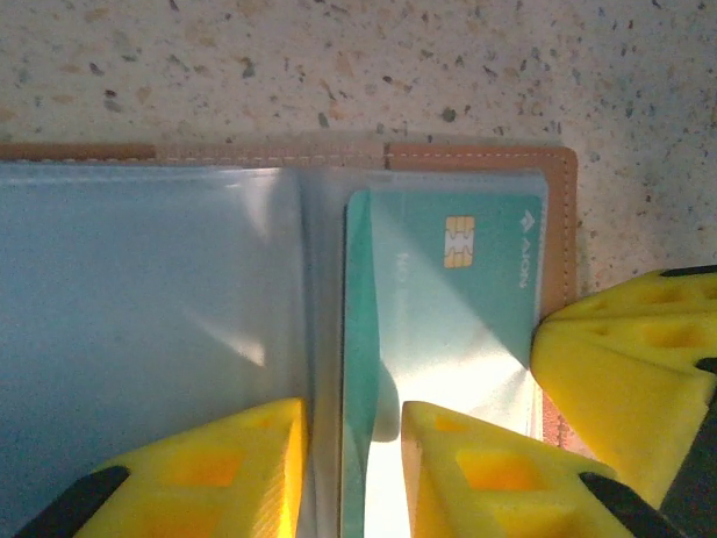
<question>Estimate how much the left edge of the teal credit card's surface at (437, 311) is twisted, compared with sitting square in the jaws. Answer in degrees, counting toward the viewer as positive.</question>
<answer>28</answer>
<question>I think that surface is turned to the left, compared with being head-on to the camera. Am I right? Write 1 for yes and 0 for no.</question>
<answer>0</answer>
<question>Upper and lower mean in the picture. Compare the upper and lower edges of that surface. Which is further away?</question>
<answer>the lower edge</answer>
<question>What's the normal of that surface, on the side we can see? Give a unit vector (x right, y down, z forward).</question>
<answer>[0.47, 0.17, -0.87]</answer>
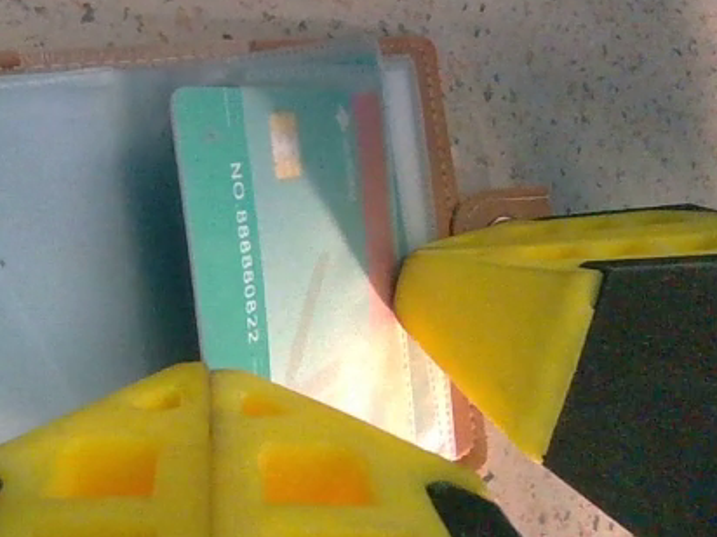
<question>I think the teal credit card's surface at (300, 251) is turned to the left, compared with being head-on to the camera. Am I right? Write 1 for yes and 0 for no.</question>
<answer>0</answer>
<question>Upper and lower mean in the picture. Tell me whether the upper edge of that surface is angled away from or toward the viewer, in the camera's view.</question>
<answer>toward the viewer</answer>
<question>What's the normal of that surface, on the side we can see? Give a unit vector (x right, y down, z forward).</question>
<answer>[0.76, 0.14, -0.64]</answer>
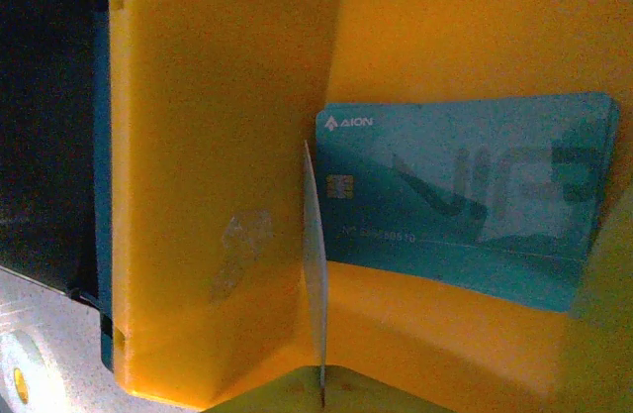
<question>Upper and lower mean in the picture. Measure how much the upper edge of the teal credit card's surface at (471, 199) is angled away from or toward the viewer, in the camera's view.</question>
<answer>toward the viewer by 5 degrees</answer>
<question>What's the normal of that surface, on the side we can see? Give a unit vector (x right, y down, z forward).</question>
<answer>[-0.57, 0.10, -0.81]</answer>
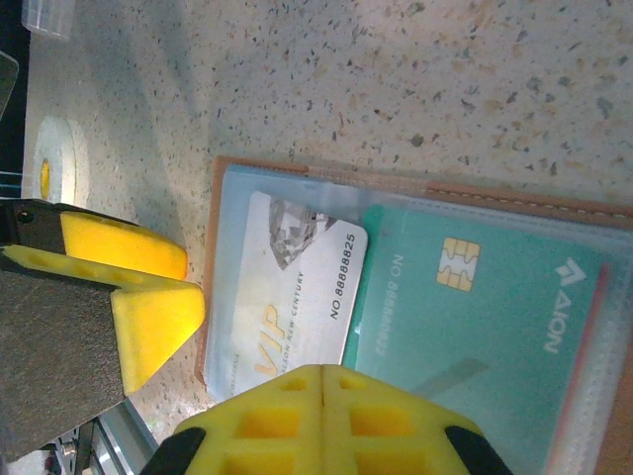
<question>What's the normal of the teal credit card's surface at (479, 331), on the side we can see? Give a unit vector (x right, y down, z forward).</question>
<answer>[-0.67, -0.03, -0.74]</answer>
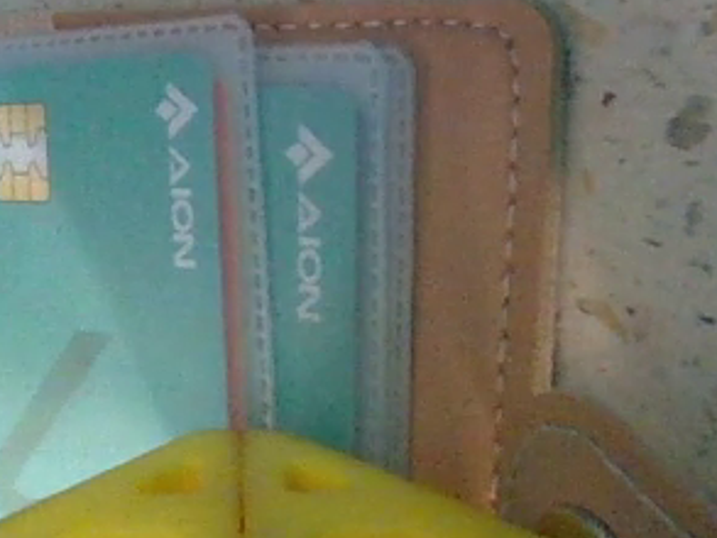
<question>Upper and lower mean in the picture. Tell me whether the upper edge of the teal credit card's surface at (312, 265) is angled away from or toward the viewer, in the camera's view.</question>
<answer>toward the viewer</answer>
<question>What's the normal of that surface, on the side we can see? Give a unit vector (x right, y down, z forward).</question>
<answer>[-0.32, 0.18, -0.93]</answer>
